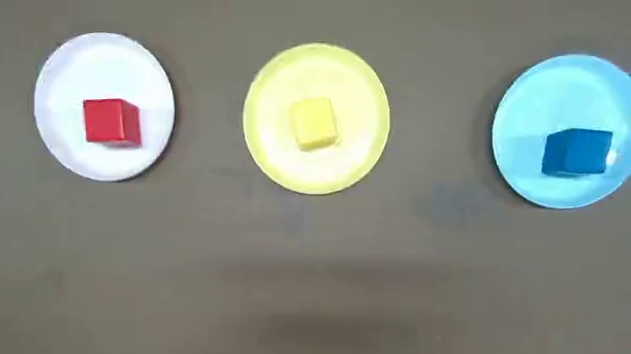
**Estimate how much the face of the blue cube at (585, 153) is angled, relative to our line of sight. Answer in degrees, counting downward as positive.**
-5

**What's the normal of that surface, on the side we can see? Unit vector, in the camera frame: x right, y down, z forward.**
[-0.04, -0.06, -1.00]

